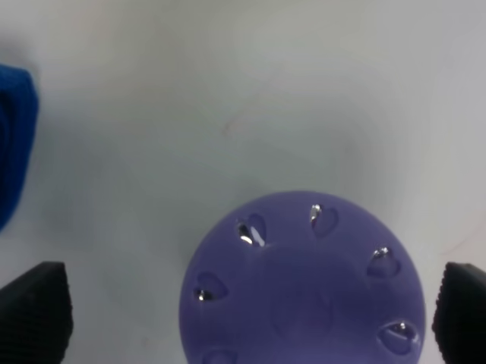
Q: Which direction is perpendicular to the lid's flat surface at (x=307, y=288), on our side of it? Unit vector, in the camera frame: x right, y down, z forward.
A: (0.00, -0.08, -1.00)
